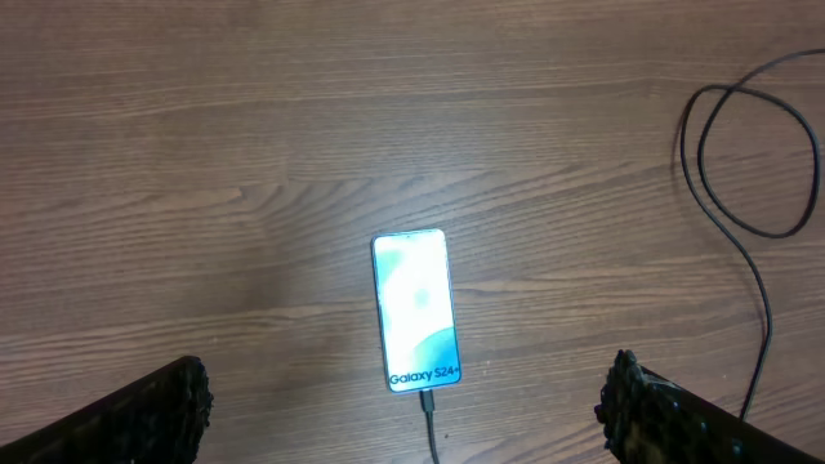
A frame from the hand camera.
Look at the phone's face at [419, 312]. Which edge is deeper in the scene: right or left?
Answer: The right edge.
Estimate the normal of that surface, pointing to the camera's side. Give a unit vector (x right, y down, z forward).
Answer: (0.14, -0.12, -0.98)
